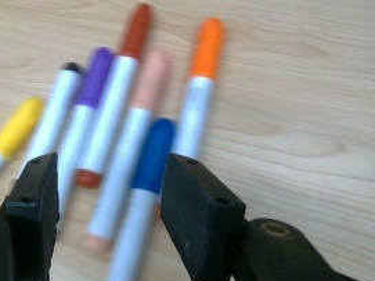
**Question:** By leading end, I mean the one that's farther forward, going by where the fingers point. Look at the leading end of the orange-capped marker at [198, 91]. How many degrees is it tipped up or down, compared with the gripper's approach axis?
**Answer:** up by 59 deg

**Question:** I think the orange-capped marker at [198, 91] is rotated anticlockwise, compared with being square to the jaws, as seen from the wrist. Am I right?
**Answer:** no

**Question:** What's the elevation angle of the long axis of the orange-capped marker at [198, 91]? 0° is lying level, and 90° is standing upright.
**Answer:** 1 deg

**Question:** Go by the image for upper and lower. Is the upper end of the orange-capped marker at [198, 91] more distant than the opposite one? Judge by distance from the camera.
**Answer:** yes

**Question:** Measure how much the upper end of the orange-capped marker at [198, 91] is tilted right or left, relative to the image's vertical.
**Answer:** right by 12 deg

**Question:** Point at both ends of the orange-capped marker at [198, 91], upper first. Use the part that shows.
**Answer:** [214, 18] and [184, 156]

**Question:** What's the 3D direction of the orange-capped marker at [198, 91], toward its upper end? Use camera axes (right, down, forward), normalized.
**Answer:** [0.18, -0.91, 0.37]

